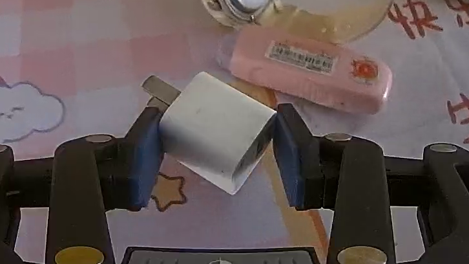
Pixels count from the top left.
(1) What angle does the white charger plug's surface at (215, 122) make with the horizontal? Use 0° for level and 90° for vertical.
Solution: 7°
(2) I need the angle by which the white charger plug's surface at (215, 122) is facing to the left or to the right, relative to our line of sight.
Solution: 4° left
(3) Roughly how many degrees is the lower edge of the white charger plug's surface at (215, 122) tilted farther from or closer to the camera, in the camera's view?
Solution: 26° closer
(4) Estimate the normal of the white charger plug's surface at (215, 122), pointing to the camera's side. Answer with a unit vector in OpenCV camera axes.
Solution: (-0.02, -0.42, -0.91)
